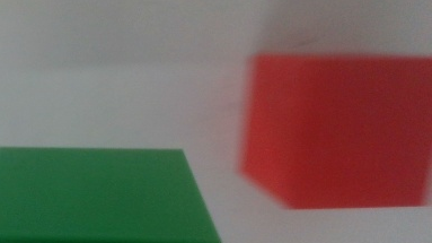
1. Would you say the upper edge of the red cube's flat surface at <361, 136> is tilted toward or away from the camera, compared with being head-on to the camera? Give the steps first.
Normal (right, down, forward): [0.25, 0.15, -0.96]
Result: Toward the camera
